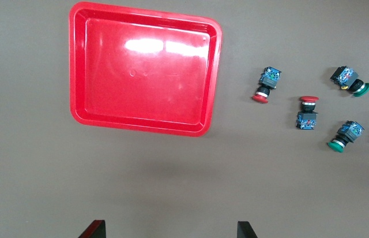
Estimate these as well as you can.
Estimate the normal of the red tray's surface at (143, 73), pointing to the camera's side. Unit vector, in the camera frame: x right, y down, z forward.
[0.00, 0.16, -0.99]
